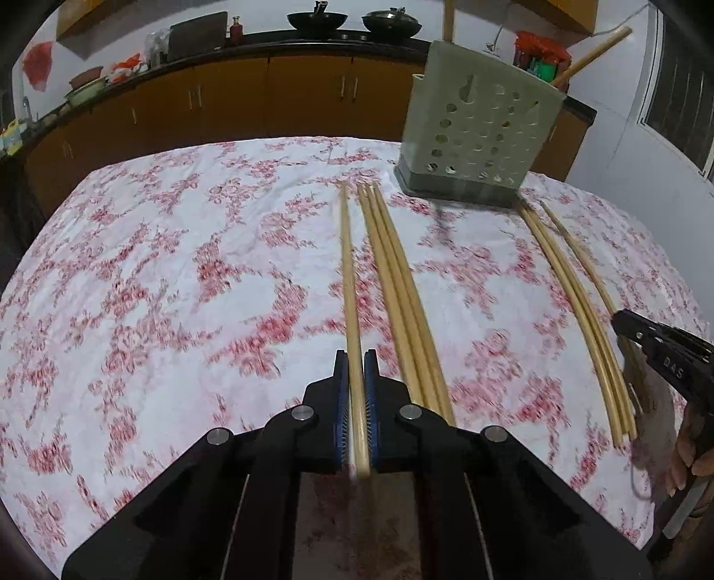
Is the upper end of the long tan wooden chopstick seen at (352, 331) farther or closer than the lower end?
Farther

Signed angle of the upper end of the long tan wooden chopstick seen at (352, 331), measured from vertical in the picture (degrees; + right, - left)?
-4

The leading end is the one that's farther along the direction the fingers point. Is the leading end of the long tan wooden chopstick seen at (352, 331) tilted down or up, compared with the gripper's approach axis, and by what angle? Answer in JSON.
{"direction": "up", "degrees": 35}

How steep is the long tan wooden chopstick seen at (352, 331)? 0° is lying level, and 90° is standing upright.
1°

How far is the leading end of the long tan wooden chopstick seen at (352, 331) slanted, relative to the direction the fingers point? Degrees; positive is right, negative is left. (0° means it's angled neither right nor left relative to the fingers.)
-4

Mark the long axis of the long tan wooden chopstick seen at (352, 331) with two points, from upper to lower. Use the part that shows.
(342, 182) and (363, 477)

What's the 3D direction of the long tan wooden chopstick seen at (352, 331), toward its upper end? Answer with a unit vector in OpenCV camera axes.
[-0.07, -0.77, 0.63]

